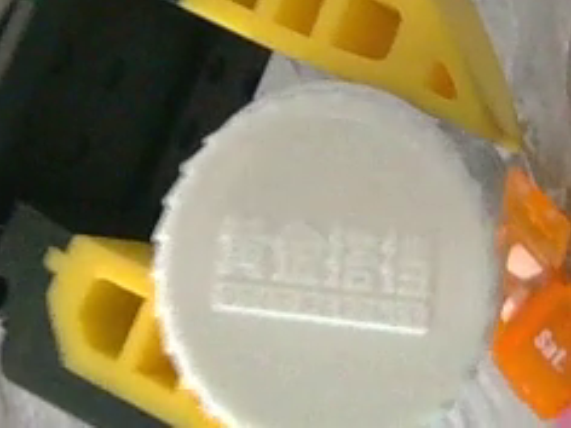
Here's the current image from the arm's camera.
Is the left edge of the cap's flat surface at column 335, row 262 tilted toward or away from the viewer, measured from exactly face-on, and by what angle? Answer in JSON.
{"direction": "none", "degrees": 0}
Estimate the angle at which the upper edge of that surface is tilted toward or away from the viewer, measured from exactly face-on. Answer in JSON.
{"direction": "toward", "degrees": 8}
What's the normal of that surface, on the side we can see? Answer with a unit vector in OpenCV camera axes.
(-0.06, 0.10, -0.99)
